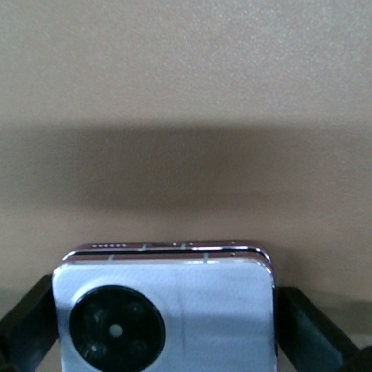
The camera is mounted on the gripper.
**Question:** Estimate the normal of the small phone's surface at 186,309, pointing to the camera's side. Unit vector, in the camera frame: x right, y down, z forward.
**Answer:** x=-0.04, y=0.24, z=-0.97

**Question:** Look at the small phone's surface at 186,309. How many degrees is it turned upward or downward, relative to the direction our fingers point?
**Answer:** 2 degrees down

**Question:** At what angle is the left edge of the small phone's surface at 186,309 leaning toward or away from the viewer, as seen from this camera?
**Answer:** 3 degrees away

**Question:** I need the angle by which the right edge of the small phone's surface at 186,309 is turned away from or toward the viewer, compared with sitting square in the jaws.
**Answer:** 0 degrees

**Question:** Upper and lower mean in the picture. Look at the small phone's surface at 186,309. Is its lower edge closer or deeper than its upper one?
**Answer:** Deeper

